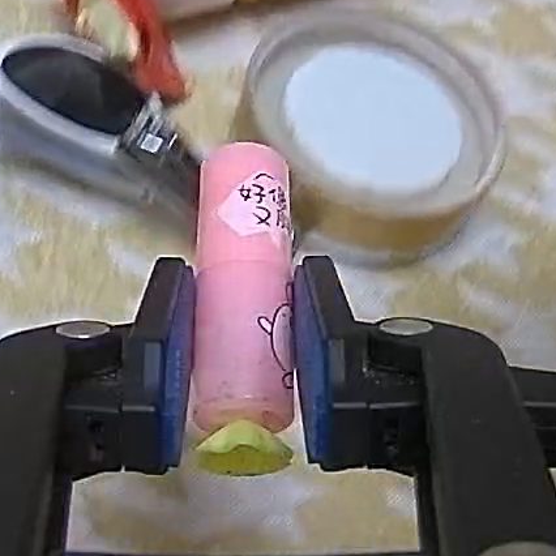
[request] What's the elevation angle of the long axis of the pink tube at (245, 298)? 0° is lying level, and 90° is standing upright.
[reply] 2 deg.
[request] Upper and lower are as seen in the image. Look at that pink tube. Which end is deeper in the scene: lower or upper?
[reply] Upper.
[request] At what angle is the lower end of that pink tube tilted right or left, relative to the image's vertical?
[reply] 0 deg.
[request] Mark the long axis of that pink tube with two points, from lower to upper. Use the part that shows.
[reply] (246, 453) and (244, 142)
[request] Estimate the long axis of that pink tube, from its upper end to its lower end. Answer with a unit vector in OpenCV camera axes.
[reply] (0.03, 0.83, -0.55)
